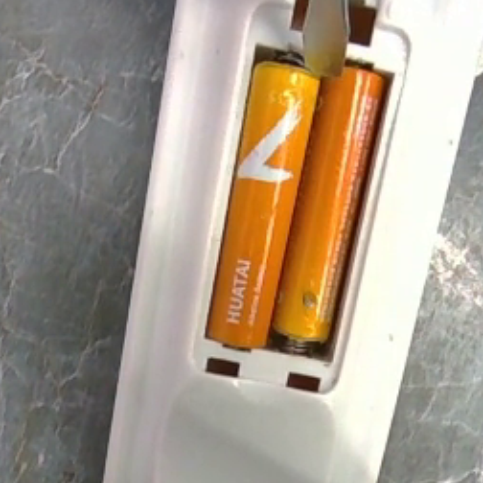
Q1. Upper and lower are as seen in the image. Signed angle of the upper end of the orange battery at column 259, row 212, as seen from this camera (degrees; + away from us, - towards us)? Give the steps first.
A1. Ends: upper column 286, row 64; lower column 235, row 347
Axis, lower to upper (right, down, forward): [0.18, -0.98, 0.06]
Result: 6

